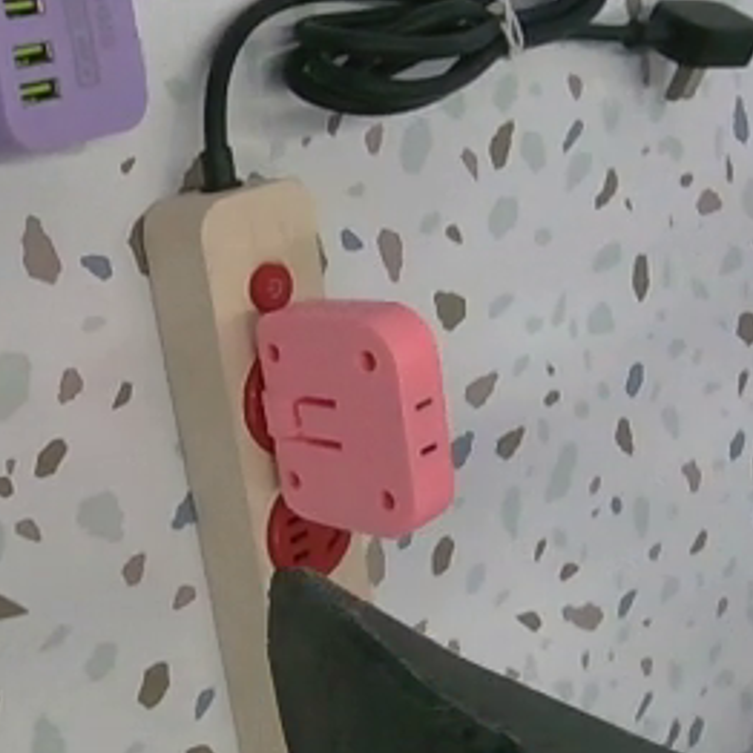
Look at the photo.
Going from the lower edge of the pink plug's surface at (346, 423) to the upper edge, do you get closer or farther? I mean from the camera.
closer

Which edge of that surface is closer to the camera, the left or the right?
the right edge

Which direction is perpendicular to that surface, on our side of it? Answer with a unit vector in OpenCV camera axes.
(-0.68, 0.29, -0.68)

